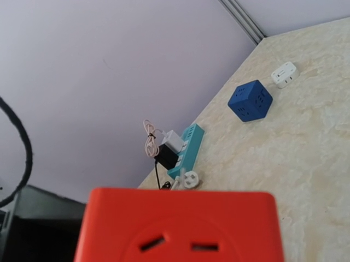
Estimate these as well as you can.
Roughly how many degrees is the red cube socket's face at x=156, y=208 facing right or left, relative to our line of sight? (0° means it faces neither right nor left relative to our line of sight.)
6 degrees left
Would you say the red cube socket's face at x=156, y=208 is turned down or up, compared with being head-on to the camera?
up
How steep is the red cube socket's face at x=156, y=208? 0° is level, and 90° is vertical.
45 degrees
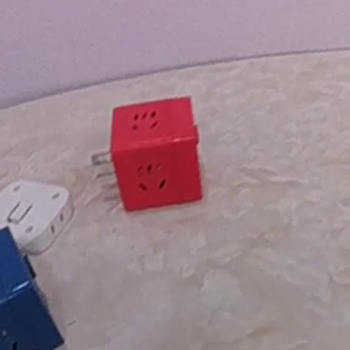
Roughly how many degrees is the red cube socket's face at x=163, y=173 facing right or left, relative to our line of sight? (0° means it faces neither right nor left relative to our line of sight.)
3 degrees right
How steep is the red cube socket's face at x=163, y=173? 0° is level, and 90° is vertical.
90 degrees
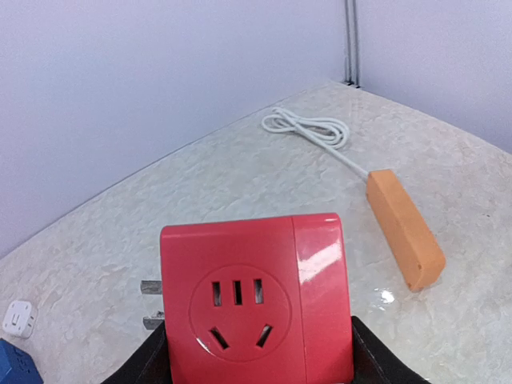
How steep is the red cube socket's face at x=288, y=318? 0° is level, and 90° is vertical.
34 degrees
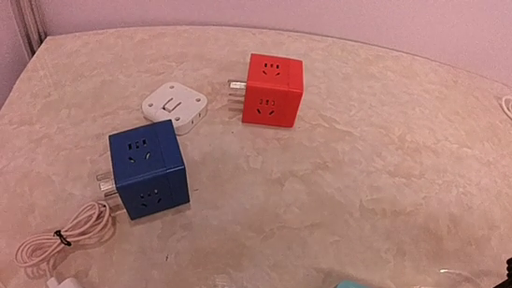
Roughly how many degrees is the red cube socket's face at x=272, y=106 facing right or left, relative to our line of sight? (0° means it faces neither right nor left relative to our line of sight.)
3 degrees left
